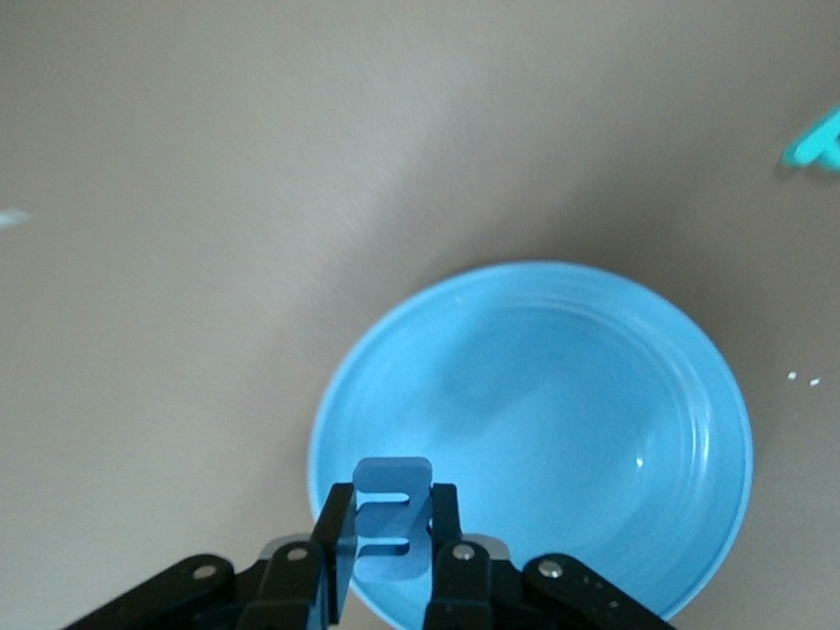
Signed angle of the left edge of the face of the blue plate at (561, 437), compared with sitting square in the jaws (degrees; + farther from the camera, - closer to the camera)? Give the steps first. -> Normal (right, down, forward): [-0.07, 0.20, -0.98]
Line between the fingertips: [1.00, -0.02, -0.01]
Result: 4
